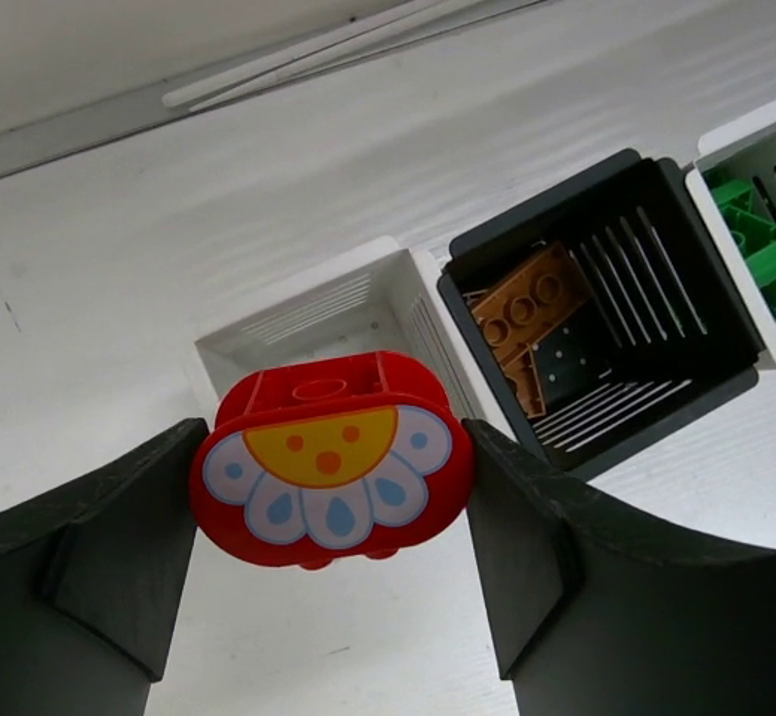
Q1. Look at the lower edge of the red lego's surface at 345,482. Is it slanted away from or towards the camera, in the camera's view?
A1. Away.

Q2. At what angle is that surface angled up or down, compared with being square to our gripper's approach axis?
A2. 36° up.

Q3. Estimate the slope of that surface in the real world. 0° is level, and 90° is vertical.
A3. 17°.

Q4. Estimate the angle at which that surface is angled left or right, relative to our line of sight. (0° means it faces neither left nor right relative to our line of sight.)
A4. 3° right.

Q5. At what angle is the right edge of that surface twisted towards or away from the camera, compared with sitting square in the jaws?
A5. 3° away.

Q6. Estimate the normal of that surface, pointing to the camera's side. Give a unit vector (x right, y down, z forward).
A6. (0.11, 0.24, -0.97)

